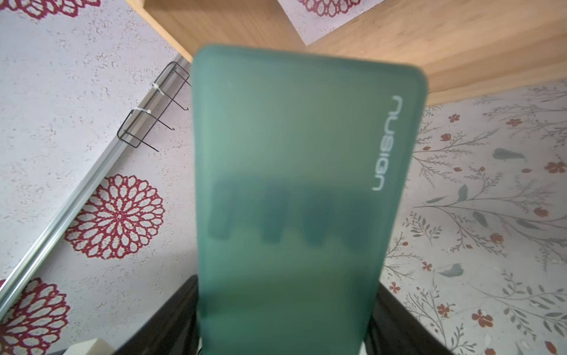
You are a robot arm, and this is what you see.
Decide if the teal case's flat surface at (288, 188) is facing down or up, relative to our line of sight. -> down
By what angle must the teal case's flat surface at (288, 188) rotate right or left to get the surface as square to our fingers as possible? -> 0 deg
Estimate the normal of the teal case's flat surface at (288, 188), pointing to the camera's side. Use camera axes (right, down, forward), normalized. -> [0.01, 0.27, -0.96]
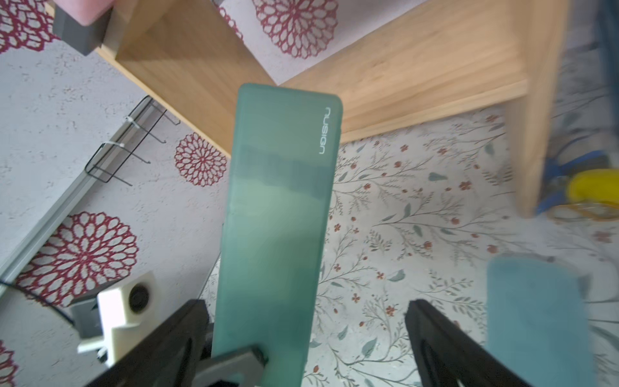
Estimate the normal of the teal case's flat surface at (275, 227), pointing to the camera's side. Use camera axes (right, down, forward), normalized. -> [-0.04, 0.14, -0.99]
